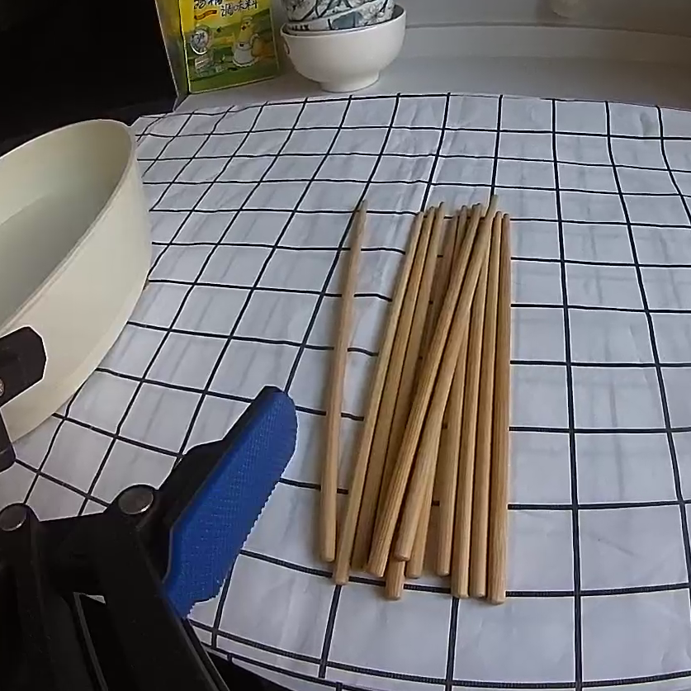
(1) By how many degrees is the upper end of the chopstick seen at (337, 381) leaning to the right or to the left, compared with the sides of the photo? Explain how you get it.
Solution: Ends: upper (362, 200); lower (326, 561)
Result: to the right by 6 degrees
